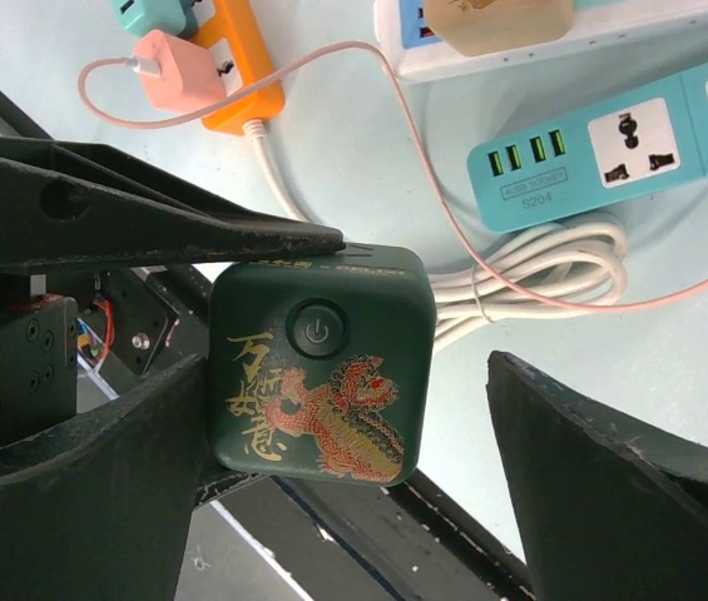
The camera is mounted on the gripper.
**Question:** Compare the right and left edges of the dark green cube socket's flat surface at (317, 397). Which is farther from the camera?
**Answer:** left

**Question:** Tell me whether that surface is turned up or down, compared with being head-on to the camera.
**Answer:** down

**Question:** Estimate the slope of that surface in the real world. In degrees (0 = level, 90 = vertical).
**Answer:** 21°

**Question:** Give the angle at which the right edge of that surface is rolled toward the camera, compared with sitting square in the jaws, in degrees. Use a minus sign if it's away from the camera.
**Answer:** 5

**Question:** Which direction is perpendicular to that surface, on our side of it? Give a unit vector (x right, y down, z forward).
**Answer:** (-0.08, 0.23, -0.97)

